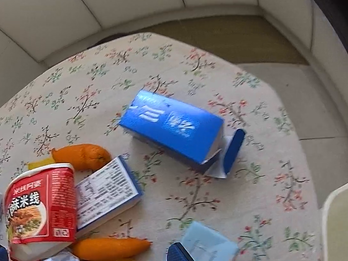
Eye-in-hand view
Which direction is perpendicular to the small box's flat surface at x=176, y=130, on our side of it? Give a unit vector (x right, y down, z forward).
x=-0.15, y=-0.52, z=-0.84

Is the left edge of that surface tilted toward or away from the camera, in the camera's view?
away from the camera

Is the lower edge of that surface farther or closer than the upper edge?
closer

